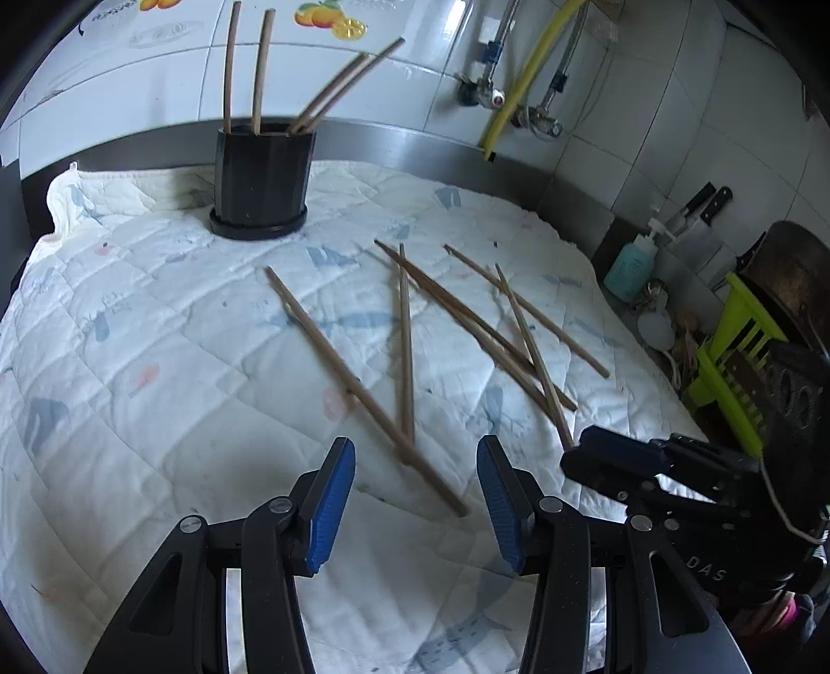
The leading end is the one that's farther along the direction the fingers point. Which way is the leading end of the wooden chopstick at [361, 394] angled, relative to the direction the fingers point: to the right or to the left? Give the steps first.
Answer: Ends: upper [266, 267]; lower [465, 515]
Axis, lower to upper (right, down, forward): x=-0.64, y=-0.63, z=0.45
Fingers: x=-0.01, y=-0.19, z=0.98
Result: left
